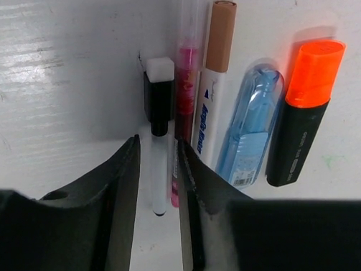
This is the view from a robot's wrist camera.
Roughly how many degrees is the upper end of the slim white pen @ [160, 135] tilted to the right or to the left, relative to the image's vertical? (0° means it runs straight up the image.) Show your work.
Ends: upper [159, 57]; lower [161, 215]
Result: left by 1 deg
